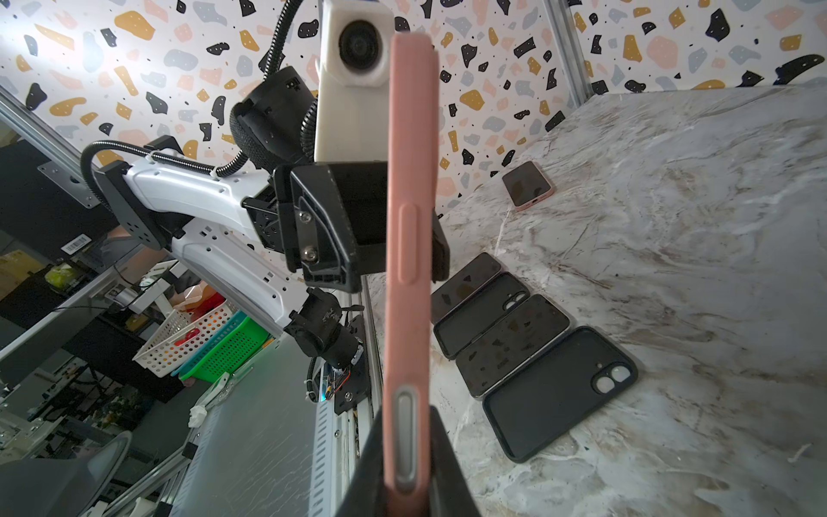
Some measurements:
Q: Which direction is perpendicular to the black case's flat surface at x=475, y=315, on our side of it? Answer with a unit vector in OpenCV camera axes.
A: (-0.56, -0.68, -0.48)
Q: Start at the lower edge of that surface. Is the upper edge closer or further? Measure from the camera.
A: further
